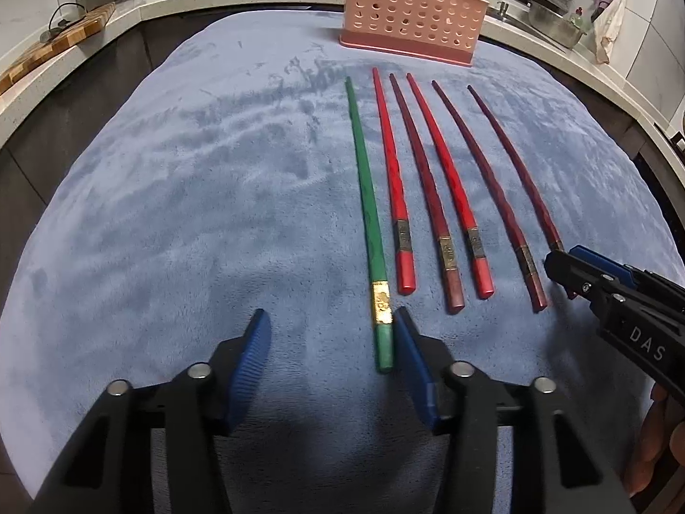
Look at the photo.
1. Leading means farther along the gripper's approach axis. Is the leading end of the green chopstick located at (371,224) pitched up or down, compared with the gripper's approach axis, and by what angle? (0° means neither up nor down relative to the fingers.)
41 degrees up
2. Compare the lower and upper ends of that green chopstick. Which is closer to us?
the lower end
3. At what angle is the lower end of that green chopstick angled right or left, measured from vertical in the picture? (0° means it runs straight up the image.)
8 degrees right
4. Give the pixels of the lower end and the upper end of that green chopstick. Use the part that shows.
(387,373) and (347,76)
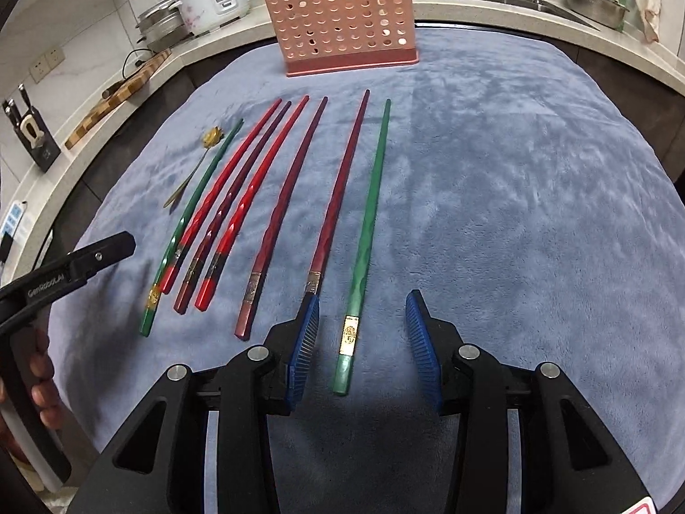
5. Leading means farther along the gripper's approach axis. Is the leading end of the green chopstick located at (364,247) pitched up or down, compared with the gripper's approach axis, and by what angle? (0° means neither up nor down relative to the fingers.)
41 degrees up
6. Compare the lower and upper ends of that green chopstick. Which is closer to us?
the lower end
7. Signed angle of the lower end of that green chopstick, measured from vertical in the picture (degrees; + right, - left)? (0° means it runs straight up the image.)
-10
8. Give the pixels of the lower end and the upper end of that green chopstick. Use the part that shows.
(338,395) and (388,99)
